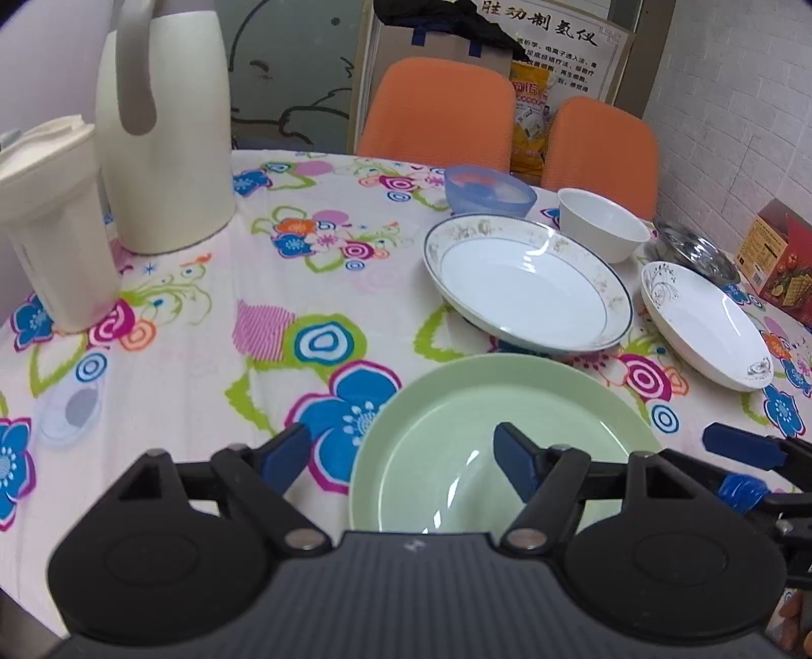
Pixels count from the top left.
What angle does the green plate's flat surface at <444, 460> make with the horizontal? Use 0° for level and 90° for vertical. 8 deg
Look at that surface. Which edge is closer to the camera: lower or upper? lower
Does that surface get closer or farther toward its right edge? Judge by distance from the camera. farther
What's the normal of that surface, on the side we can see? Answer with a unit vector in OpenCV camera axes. [0.19, -0.62, -0.76]
